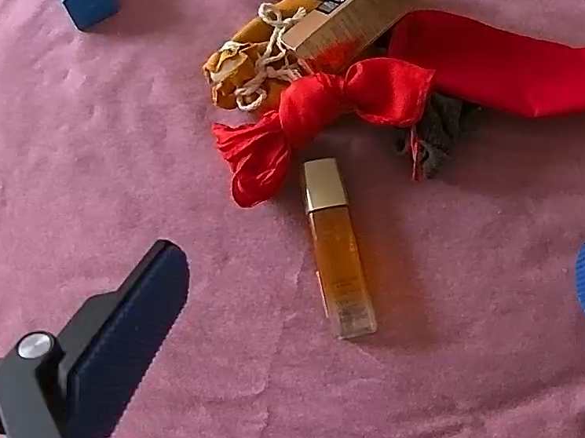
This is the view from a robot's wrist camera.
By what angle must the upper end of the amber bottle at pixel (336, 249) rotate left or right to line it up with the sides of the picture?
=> Turn it right by 13°.
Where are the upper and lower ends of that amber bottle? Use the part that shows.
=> (317, 159) and (357, 338)
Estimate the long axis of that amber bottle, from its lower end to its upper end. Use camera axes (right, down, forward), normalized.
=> (-0.18, -0.97, 0.19)
